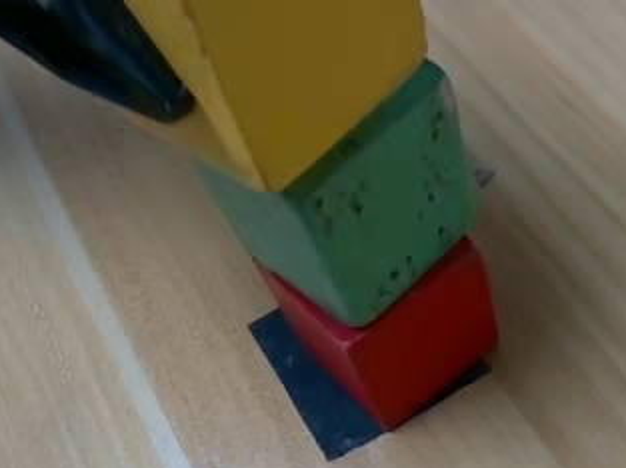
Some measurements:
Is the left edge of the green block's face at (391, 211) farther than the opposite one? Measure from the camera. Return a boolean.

false

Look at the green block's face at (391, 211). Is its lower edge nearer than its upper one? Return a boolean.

false

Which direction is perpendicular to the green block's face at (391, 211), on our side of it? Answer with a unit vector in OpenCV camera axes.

(0.59, 0.39, -0.71)

